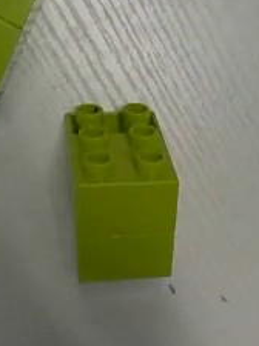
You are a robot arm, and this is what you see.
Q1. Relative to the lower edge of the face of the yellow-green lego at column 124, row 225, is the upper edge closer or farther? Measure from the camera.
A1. Closer

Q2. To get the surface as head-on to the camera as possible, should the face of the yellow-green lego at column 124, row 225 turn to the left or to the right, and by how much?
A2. Turn it 8° left

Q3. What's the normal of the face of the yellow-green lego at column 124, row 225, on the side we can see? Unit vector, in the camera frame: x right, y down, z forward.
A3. (0.12, 0.48, -0.87)

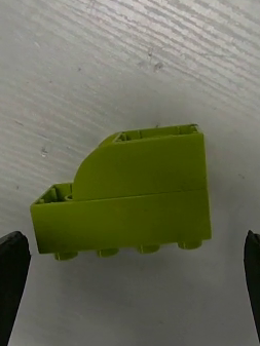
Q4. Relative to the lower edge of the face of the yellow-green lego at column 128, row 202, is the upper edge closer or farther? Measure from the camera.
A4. Closer

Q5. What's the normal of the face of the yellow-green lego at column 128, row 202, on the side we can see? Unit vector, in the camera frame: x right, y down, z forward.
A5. (-0.09, 0.19, -0.98)

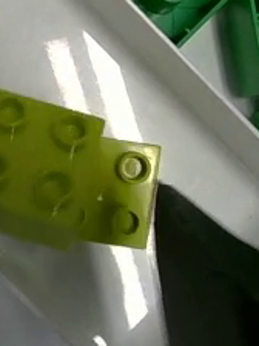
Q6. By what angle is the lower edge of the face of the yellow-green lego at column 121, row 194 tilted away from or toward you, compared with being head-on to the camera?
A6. 1° toward

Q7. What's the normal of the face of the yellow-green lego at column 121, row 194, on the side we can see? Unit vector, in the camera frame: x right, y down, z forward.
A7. (0.15, -0.06, -0.99)

